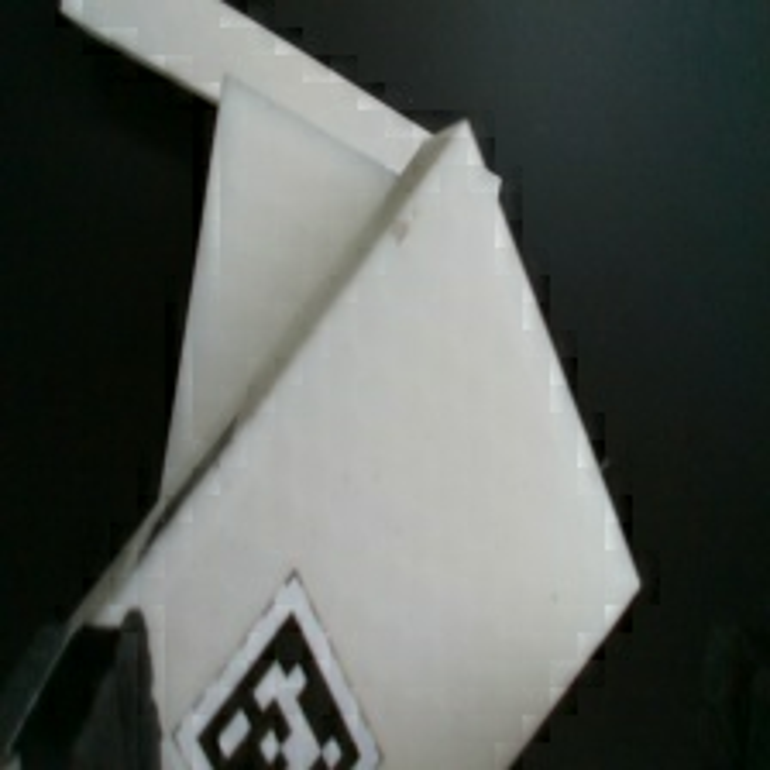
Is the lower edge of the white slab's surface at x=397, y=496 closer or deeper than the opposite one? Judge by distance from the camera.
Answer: deeper
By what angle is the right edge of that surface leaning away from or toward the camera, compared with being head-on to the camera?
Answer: 8 degrees away from the camera
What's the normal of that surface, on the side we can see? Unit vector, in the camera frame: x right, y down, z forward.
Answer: (0.11, 0.16, -0.98)
